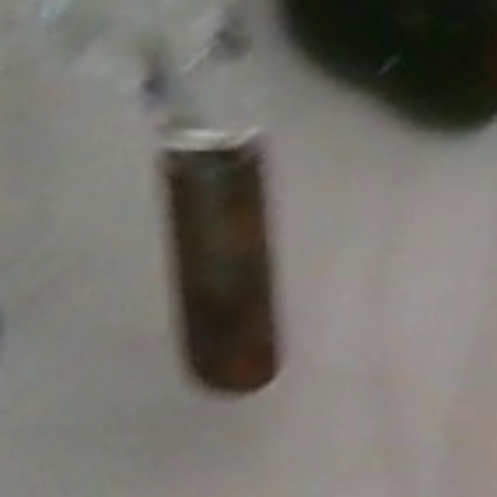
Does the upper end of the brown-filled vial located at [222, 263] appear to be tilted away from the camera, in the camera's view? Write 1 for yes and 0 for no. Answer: 0
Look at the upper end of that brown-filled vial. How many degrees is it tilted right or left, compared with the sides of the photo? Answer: 7° left
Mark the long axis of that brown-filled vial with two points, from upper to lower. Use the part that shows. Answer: [207, 131] and [237, 392]
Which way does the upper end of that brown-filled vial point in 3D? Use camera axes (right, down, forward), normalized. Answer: [-0.06, -0.81, -0.58]
